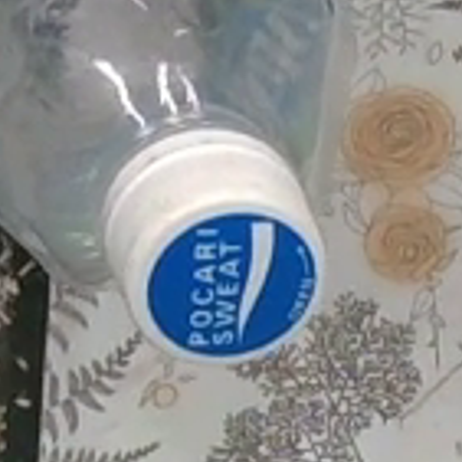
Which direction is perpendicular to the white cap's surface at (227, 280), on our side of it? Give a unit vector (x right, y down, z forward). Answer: x=0.21, y=0.48, z=-0.85
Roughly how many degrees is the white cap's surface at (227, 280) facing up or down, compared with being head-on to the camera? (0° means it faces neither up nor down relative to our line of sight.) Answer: 32 degrees down.
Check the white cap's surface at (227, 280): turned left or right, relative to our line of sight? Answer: Right.
